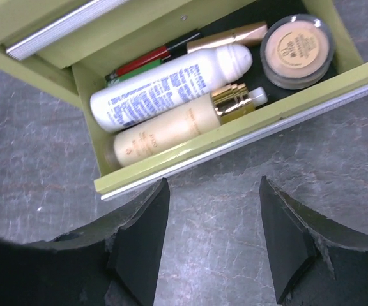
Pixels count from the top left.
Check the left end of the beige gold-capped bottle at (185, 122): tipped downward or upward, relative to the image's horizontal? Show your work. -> Ends: left (106, 158); right (263, 87)
Result: downward
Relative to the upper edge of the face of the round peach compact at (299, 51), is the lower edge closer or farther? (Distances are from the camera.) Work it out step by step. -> Normal (right, down, forward): [-0.33, -0.10, -0.94]
Result: closer
